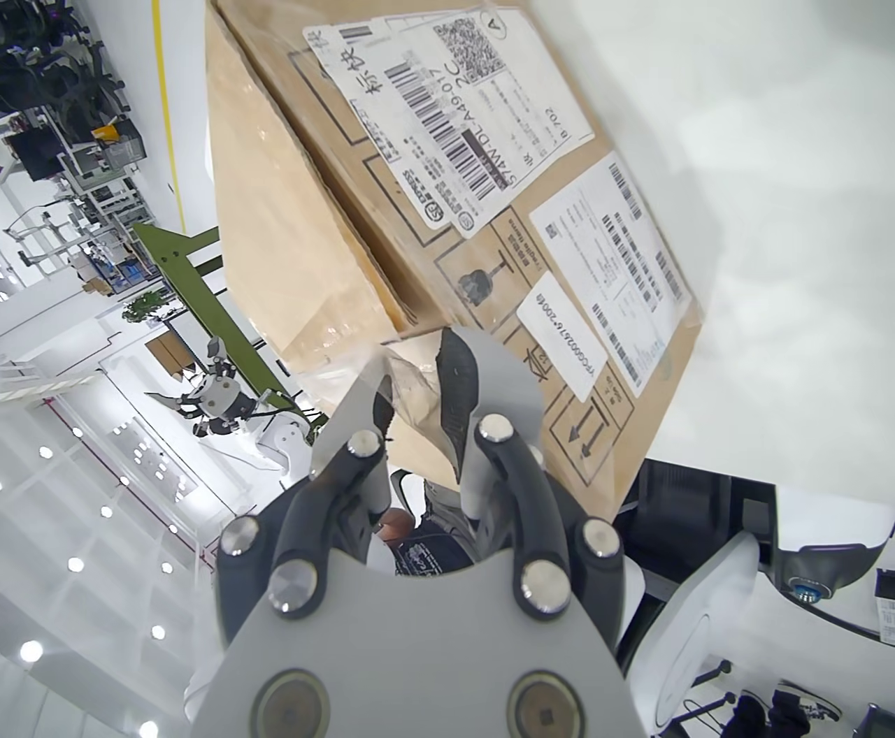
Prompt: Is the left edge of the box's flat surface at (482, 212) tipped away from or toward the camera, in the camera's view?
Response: Toward the camera

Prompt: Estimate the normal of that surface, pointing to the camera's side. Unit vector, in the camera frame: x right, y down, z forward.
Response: x=0.49, y=-0.06, z=-0.87

